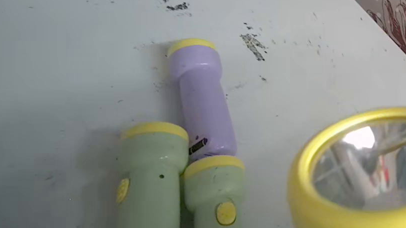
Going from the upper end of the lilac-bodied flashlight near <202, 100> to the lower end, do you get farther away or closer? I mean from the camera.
Closer

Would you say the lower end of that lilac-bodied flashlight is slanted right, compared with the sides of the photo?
Yes

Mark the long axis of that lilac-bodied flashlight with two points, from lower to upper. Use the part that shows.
<217, 159> and <187, 38>

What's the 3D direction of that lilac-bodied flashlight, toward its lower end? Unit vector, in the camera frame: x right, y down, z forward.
(0.19, 0.81, -0.55)

